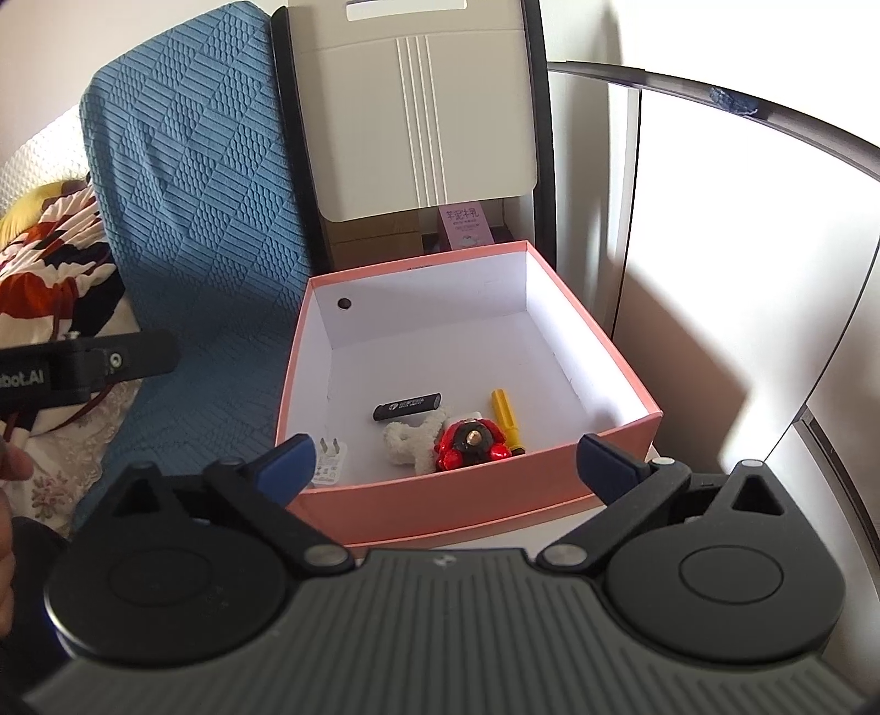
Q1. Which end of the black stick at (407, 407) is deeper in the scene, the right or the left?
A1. The left end

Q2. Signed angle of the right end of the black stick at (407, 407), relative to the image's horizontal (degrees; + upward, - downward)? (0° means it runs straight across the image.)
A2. 11

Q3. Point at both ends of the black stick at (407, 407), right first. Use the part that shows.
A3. (442, 400) and (372, 414)

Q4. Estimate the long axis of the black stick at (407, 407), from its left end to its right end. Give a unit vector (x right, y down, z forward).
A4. (0.89, -0.23, -0.40)

